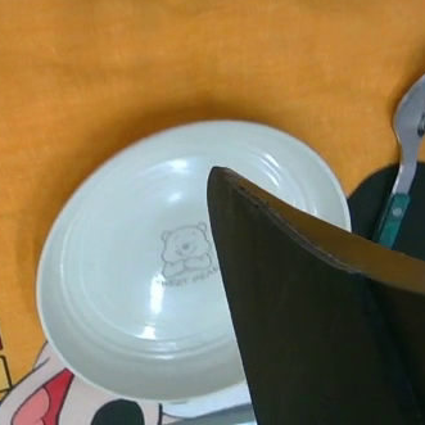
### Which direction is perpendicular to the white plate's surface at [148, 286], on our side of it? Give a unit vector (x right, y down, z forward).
[0.40, 0.47, -0.79]

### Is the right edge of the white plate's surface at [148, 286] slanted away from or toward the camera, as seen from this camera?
away

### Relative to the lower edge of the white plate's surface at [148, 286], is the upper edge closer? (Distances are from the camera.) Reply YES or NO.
YES

